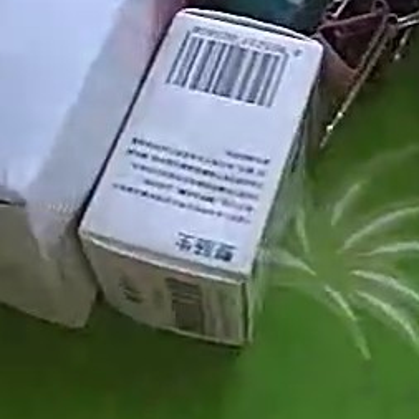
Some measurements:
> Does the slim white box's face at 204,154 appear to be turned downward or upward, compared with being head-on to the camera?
up
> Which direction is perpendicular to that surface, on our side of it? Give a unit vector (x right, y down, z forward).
(-0.07, -0.46, -0.88)
